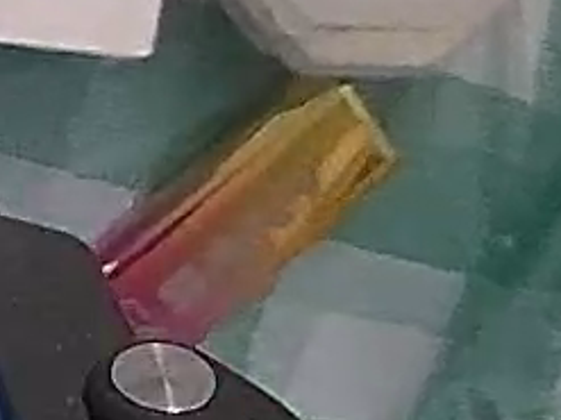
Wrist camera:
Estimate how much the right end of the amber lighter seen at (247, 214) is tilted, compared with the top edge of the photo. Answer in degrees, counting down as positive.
-38
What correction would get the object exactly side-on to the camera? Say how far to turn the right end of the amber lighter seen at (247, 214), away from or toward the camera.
Turn it 2° toward the camera.
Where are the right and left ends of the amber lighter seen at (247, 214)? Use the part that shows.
(371, 112) and (119, 311)
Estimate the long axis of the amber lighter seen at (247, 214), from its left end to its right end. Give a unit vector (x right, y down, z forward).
(0.79, -0.61, 0.06)
